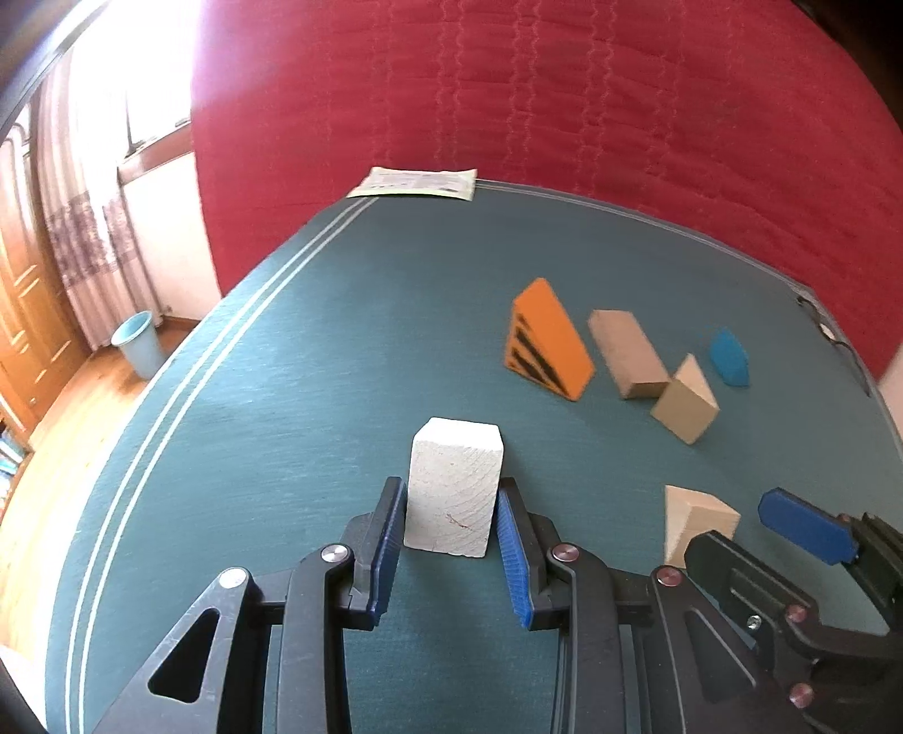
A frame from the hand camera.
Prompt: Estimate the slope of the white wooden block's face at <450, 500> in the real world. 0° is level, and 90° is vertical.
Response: 48 deg

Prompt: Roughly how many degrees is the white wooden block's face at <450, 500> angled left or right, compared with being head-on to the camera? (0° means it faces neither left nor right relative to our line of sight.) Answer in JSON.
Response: {"direction": "left", "degrees": 6}

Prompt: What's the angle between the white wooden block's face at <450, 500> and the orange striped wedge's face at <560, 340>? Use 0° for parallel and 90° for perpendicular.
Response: 43 deg

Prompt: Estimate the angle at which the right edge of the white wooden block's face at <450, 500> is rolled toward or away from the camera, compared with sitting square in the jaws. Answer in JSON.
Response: {"direction": "toward", "degrees": 6}

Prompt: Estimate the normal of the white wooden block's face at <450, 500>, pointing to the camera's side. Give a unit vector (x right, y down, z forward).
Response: (-0.09, 0.05, -0.99)

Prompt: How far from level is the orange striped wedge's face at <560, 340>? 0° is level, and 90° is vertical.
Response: 45 deg

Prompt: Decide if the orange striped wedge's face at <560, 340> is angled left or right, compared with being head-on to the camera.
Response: right

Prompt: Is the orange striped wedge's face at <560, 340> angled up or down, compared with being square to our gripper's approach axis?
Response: up

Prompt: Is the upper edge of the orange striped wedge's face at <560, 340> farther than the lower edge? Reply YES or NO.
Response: YES

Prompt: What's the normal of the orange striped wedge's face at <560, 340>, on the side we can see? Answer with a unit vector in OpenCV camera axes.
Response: (0.57, -0.17, -0.80)

